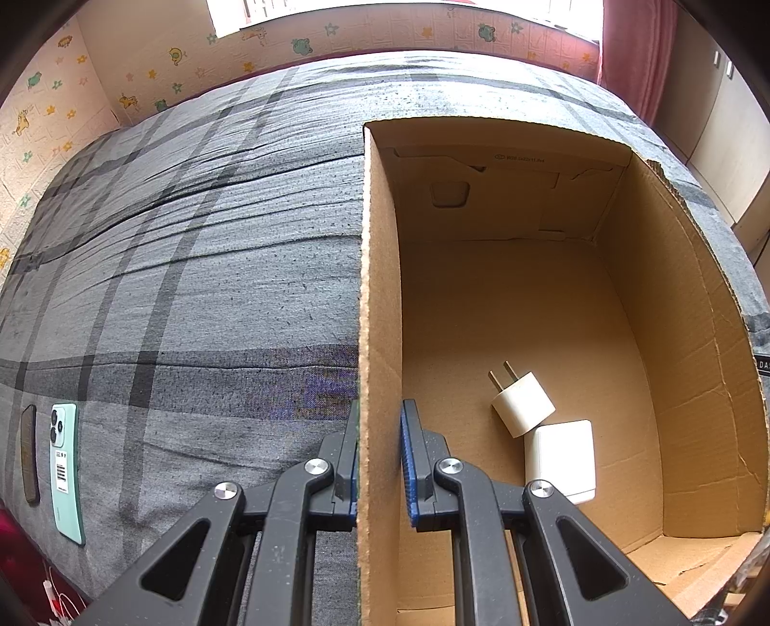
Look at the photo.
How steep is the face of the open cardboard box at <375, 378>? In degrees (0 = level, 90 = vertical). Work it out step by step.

Normal (right, down, forward): (0.95, -0.17, -0.26)
Up: (-0.03, -0.50, -0.87)
Result: 74 degrees

